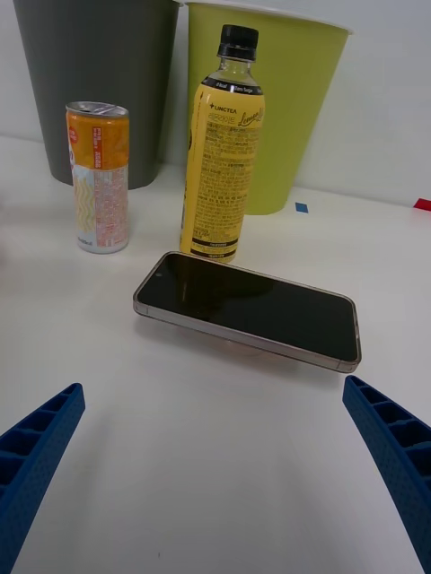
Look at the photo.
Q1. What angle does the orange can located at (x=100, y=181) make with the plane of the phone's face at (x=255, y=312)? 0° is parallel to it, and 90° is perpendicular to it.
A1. 89 deg

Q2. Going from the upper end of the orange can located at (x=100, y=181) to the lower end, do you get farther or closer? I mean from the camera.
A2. farther

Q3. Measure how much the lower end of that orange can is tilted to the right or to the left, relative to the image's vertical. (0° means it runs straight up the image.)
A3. 1 deg right

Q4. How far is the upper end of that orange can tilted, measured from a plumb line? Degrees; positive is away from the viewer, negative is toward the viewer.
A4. 0

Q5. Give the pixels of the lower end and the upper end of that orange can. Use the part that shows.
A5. (x=102, y=253) and (x=98, y=102)

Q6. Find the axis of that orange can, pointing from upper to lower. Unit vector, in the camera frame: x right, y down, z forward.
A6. (-0.16, 0.81, 0.56)

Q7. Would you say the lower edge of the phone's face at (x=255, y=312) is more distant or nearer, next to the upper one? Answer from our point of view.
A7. nearer

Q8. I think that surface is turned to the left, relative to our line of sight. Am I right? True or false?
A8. false

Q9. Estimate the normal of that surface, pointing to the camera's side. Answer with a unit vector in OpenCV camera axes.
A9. (0.15, -0.80, -0.58)

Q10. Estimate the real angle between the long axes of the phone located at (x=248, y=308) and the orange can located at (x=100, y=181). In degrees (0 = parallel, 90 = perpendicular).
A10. 90 deg

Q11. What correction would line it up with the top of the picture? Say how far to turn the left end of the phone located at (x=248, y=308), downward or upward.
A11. turn it 17 deg down

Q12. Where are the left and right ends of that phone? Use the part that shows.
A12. (x=140, y=275) and (x=365, y=344)

